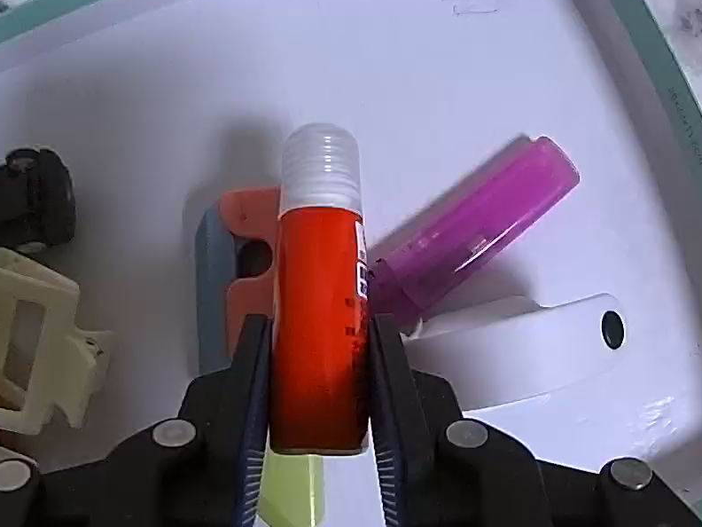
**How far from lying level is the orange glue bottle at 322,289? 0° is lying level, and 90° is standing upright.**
9°

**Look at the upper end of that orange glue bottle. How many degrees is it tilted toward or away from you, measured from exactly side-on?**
17° away from me

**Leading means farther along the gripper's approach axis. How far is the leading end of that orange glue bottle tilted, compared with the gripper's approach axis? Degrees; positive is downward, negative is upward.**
-49

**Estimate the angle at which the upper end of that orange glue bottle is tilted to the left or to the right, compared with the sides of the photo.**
0°

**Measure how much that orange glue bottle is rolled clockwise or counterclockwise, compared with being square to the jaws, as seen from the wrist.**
1° clockwise

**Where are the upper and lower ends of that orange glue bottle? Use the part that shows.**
322,123 and 320,454

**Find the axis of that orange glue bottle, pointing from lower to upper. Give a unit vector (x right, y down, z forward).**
x=-0.01, y=-0.95, z=0.31

